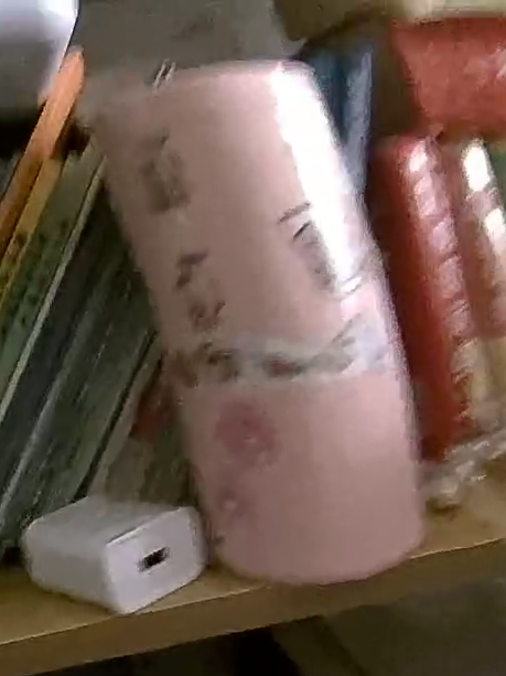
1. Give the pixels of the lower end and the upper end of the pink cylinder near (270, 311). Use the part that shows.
(322, 584) and (174, 51)
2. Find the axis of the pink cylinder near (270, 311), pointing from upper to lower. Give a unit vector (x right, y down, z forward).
x=0.21, y=0.98, z=0.08
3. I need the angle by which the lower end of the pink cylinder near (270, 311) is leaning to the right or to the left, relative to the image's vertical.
Right by 16 deg.
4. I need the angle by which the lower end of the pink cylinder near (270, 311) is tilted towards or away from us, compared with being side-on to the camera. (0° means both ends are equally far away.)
Away by 3 deg.
